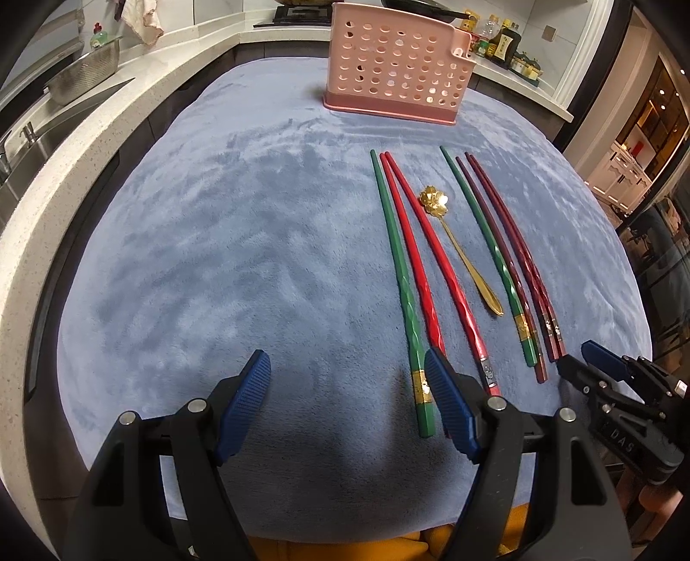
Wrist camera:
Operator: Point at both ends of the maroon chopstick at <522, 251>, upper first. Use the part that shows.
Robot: <466, 152> and <558, 359>
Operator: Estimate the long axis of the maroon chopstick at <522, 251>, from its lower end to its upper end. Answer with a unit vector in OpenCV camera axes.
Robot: [-0.10, -0.88, 0.47]
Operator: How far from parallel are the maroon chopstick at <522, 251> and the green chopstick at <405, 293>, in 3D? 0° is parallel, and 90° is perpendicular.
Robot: 2 degrees.
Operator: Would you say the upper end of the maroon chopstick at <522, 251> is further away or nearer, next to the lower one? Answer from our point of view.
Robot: Further away.
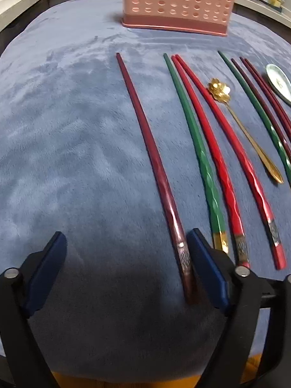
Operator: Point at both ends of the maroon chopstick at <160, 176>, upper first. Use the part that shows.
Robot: <117, 53> and <193, 302>
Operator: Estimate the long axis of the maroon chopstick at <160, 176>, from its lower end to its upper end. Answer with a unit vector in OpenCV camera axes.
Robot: [-0.24, -0.92, 0.30]
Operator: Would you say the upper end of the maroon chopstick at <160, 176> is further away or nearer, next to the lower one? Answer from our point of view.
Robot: Further away.
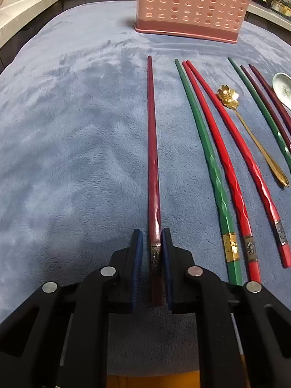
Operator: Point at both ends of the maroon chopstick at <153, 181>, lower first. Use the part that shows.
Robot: <156, 306> and <149, 55>
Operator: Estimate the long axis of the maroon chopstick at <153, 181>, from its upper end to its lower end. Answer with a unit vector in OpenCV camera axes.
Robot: [0.01, 0.94, -0.34]
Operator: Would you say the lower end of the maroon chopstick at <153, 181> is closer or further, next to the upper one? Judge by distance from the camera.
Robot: Closer.
